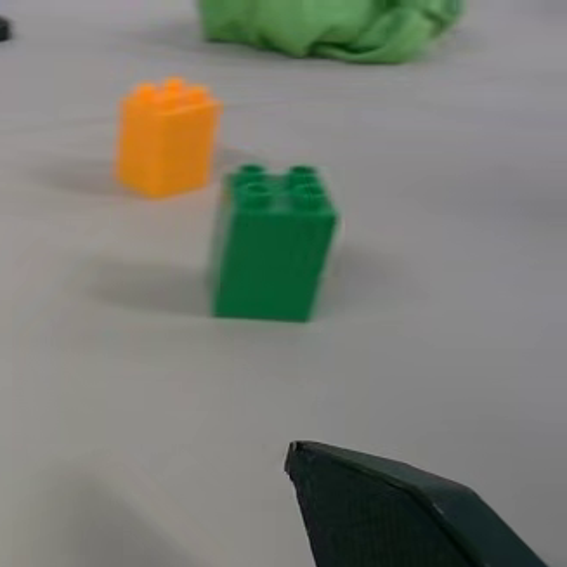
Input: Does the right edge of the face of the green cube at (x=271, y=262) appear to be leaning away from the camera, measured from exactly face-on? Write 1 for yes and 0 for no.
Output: 1
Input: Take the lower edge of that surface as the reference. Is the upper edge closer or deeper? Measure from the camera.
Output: closer
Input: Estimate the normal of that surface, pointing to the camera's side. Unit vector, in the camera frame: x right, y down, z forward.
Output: x=0.18, y=0.32, z=-0.93
